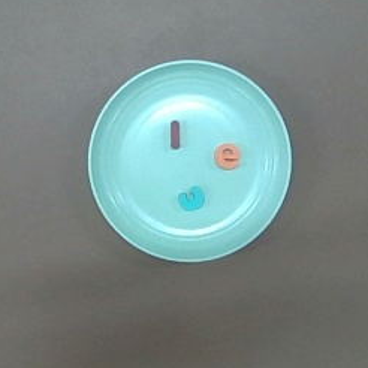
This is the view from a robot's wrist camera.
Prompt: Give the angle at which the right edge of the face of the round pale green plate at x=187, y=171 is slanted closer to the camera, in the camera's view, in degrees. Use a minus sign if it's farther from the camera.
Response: -2

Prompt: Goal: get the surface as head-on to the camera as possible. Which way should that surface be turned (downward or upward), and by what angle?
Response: Turn it up by 4°

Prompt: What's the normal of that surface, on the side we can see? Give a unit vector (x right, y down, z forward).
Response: (0.03, 0.09, -1.00)

